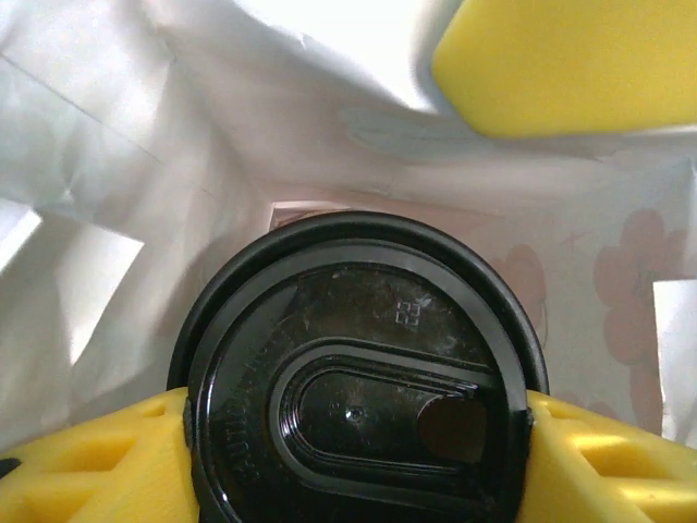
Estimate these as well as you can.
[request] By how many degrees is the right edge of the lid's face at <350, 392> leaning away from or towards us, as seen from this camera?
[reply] Away from us by 1°
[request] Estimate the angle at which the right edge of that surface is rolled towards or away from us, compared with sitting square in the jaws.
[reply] Away from us by 2°
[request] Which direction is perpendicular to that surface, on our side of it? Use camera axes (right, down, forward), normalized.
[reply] x=0.02, y=-0.17, z=-0.98
